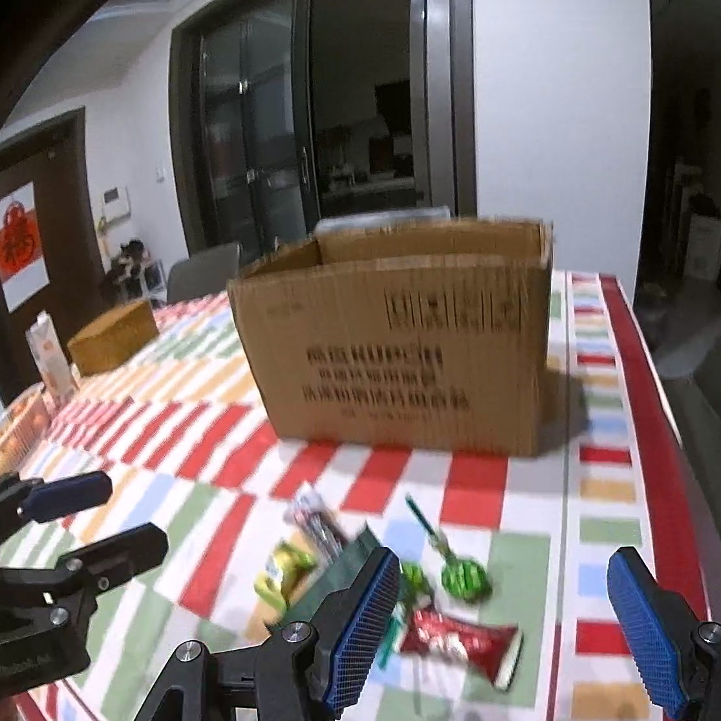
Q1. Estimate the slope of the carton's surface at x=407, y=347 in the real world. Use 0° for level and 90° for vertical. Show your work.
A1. Normal (right, down, forward): x=-0.40, y=0.52, z=-0.76
Up: x=-0.22, y=-0.87, z=-0.45
Result: 89°

